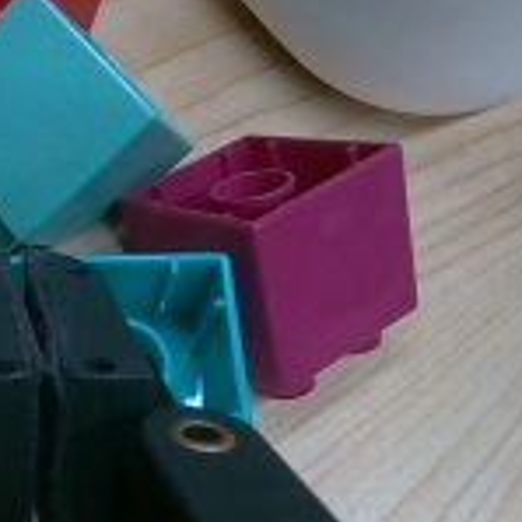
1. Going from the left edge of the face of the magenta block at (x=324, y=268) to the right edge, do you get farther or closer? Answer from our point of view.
farther
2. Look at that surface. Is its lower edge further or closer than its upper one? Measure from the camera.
further
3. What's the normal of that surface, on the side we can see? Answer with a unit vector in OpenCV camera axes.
[0.70, 0.21, -0.68]
